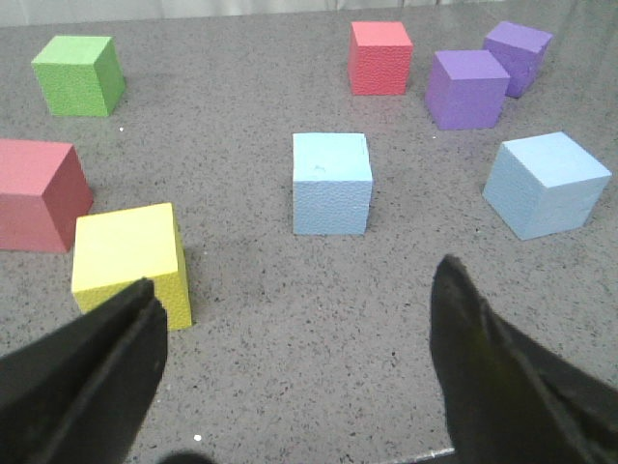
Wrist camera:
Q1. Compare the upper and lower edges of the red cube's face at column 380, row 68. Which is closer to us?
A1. the upper edge

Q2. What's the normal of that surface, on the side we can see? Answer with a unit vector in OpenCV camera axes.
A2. x=0.03, y=0.73, z=-0.68

